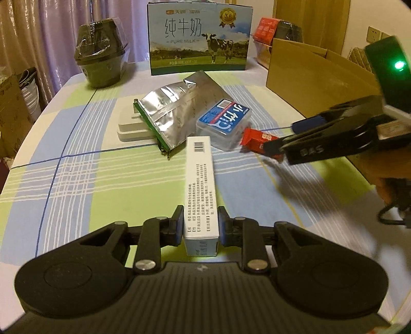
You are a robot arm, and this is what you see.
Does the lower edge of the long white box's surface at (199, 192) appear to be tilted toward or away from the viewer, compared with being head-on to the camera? toward
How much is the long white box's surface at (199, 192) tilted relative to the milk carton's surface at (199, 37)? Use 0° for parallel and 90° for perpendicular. 86°
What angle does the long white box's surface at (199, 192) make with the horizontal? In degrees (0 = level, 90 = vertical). 5°
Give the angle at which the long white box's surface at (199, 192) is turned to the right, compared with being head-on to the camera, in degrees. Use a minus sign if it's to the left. -2
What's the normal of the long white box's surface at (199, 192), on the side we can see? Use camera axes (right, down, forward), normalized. [-0.01, -0.73, -0.68]
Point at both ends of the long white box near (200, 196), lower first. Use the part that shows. (202, 256) and (198, 136)
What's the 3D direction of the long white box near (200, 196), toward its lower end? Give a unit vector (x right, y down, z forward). [0.04, 0.69, -0.72]
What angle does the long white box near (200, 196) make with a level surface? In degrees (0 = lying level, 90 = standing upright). 3°
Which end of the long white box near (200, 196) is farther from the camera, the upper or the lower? upper
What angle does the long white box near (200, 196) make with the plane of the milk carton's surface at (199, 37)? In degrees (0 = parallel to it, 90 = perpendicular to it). 76°
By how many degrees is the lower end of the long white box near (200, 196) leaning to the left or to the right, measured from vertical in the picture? right by 2°
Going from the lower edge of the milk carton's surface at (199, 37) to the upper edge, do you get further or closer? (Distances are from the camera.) closer
